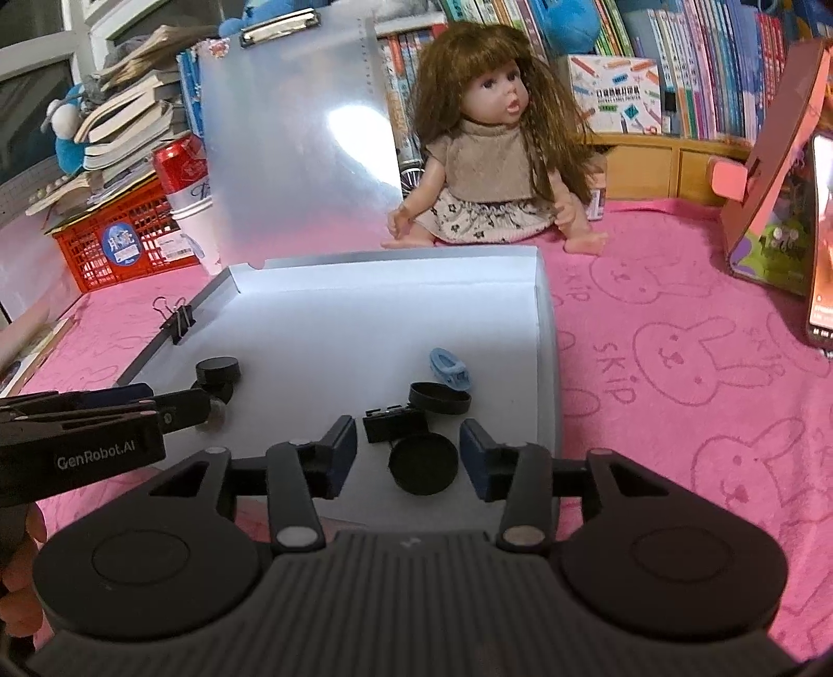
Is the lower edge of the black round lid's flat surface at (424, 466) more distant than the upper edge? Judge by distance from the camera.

nope

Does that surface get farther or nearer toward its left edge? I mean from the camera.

farther

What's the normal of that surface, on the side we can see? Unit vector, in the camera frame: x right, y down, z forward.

x=-0.19, y=-0.59, z=-0.78

